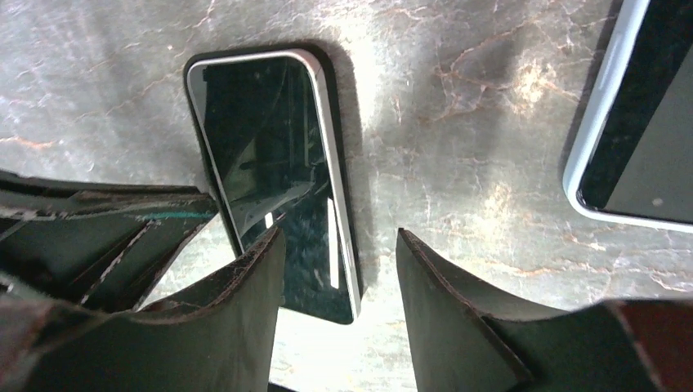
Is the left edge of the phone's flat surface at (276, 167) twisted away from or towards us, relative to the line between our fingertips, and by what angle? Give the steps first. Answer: Normal (right, down, forward): x=-0.34, y=0.46, z=-0.82
Line between the fingertips: x=1.00, y=-0.01, z=0.01
Result: 21 deg away
